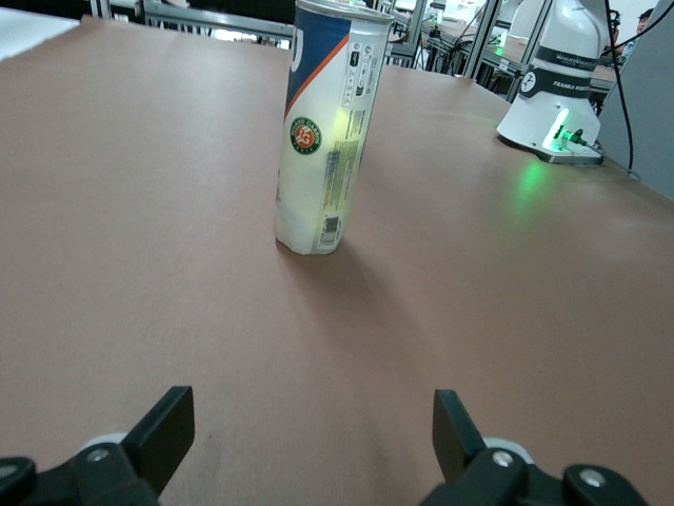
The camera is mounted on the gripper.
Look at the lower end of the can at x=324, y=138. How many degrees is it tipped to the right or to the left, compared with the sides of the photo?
left by 8°

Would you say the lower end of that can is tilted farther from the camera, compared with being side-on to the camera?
yes

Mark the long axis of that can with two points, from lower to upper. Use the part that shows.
x=307, y=254 and x=344, y=2

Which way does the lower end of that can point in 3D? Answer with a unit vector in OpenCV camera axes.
(-0.16, 0.81, 0.56)

